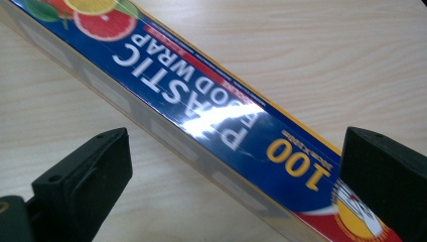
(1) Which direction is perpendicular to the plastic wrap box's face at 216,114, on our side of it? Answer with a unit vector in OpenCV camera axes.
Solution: [0.18, -0.33, -0.93]
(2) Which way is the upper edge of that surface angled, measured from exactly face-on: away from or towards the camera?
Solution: away from the camera
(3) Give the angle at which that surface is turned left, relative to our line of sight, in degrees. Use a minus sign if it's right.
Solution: -12
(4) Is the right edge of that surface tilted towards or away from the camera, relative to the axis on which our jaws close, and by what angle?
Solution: 10 degrees away from the camera
